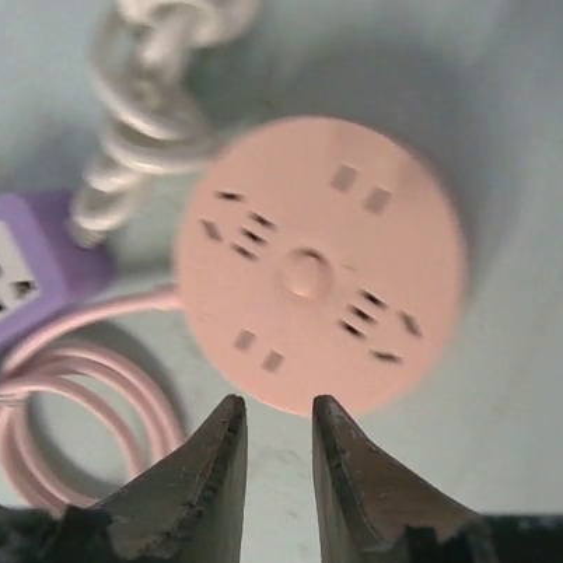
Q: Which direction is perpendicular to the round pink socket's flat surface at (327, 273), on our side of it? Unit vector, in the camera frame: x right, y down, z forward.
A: (-0.35, 0.15, -0.92)
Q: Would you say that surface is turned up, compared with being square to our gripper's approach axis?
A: yes
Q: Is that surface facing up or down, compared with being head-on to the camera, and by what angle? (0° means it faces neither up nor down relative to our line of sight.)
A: down by 9°
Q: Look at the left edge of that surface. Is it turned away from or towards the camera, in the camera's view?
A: away
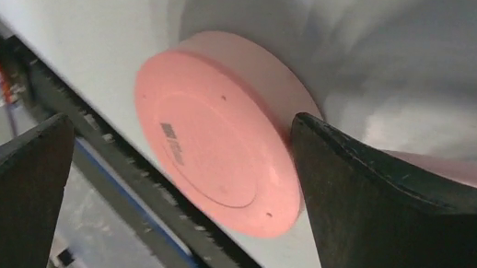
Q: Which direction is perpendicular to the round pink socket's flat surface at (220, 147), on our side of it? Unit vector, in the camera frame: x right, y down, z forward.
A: (-0.60, 0.52, -0.60)
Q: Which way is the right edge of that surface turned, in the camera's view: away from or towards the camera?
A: towards
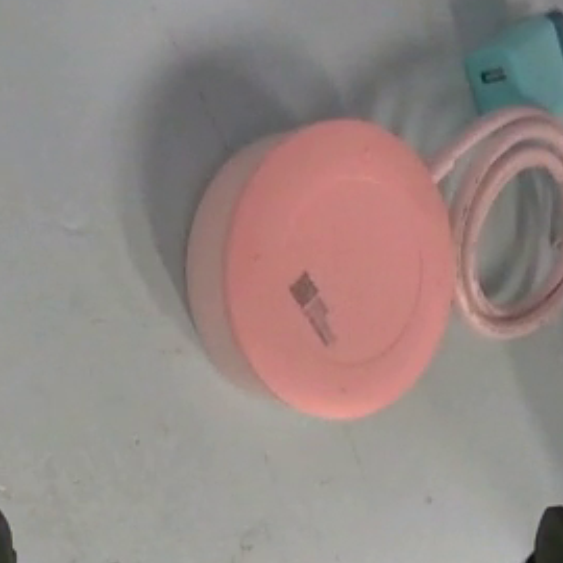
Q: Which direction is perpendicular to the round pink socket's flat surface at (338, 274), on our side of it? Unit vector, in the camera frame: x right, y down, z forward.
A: (0.60, 0.02, -0.80)
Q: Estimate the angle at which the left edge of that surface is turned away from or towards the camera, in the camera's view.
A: towards by 41°
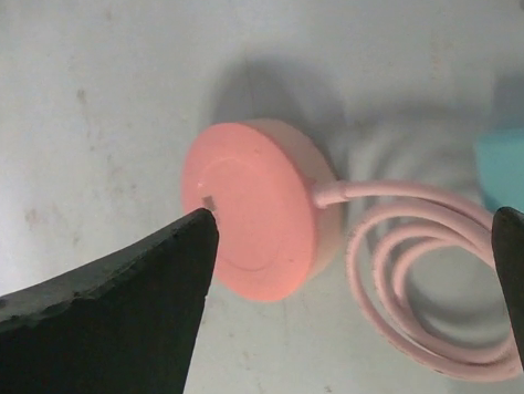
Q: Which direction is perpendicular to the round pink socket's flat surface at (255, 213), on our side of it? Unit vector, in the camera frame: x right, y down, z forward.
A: (-0.67, 0.26, -0.69)
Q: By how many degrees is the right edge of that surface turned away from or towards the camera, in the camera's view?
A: towards by 45°
